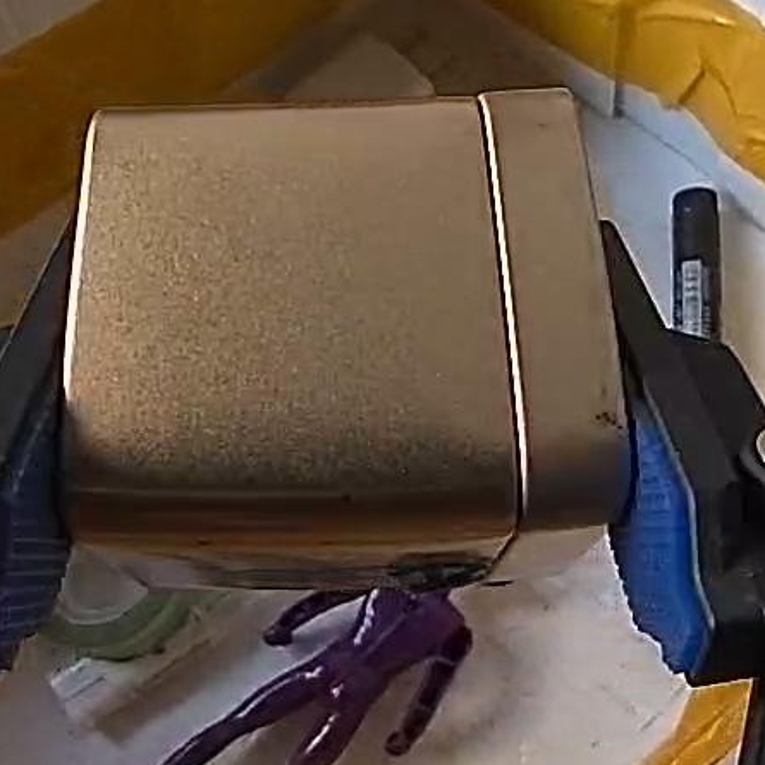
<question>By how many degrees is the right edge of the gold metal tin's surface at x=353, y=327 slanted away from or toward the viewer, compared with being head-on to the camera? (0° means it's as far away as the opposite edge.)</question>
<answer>Toward by 1 degree</answer>
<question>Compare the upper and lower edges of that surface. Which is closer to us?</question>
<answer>Lower</answer>
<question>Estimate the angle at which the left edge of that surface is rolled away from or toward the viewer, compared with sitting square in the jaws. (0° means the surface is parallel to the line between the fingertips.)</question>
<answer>Away by 2 degrees</answer>
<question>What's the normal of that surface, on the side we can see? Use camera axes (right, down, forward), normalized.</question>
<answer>[0.00, -0.25, -0.97]</answer>
